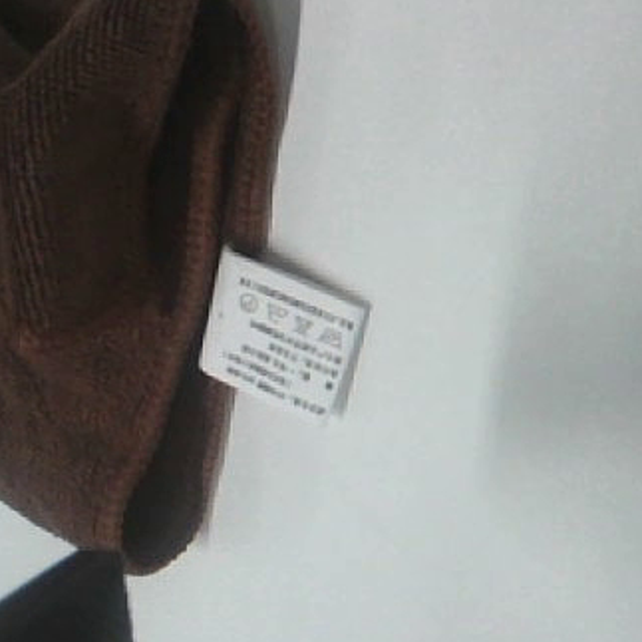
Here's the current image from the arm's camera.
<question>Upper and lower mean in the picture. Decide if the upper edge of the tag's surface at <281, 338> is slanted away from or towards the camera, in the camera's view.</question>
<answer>towards the camera</answer>
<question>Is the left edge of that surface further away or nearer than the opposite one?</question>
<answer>further away</answer>
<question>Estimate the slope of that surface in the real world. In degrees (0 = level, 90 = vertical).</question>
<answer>8°</answer>
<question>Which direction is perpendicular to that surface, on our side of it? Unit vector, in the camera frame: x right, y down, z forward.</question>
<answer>(-0.45, 0.17, -0.88)</answer>
